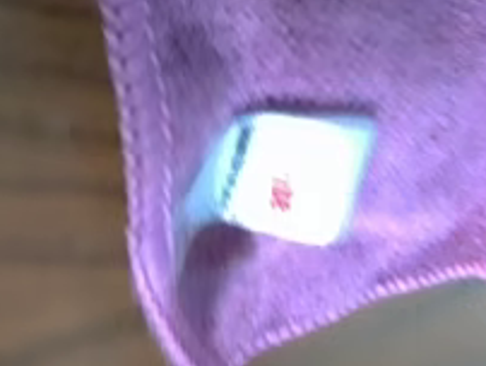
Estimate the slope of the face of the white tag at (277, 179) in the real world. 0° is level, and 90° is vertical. 9 degrees
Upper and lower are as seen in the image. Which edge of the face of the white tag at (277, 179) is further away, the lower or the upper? the lower edge
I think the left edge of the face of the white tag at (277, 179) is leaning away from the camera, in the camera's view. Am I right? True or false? false
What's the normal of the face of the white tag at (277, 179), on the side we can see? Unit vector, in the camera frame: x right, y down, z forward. [0.38, 0.66, -0.65]
